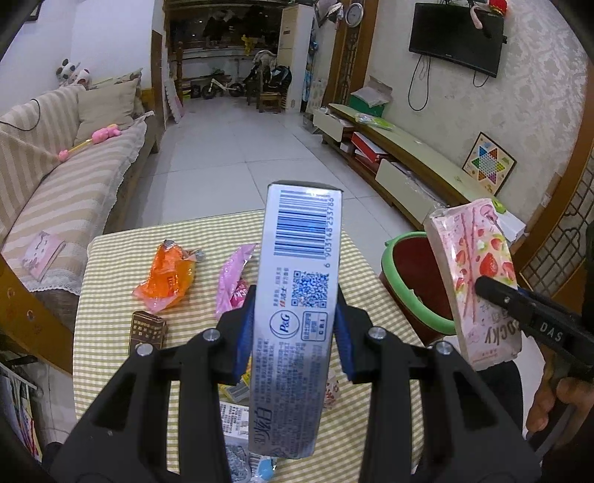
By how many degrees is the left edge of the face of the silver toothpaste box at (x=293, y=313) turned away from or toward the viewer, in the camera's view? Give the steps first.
Normal (right, down, forward): x=0.04, y=-0.15, z=-0.99
Result: toward by 1 degree
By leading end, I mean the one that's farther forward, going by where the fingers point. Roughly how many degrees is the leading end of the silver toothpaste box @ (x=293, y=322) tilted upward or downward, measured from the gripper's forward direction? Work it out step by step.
Ends: upper (x=304, y=182); lower (x=281, y=457)
Axis, lower to upper (right, down, forward): x=0.08, y=-0.99, z=0.15
Fingers: x=-0.02, y=-0.30, z=0.95
Result: up by 64 degrees
